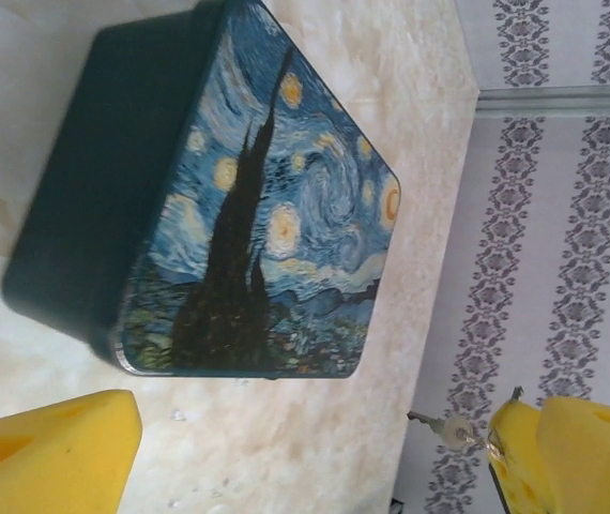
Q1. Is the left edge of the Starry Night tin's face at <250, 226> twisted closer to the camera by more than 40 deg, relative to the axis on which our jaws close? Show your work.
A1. Normal (right, down, forward): [0.82, 0.15, -0.55]
Line between the fingertips: [1.00, 0.01, -0.08]
Result: Yes.

